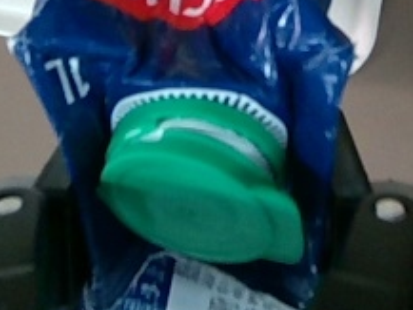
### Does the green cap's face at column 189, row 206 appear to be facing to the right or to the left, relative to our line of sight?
Left

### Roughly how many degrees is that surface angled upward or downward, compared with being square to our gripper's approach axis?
21° down

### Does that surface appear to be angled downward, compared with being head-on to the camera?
Yes

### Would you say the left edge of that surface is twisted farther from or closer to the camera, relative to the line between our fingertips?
Farther

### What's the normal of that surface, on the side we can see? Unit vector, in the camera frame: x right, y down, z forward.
[-0.21, 0.73, -0.65]

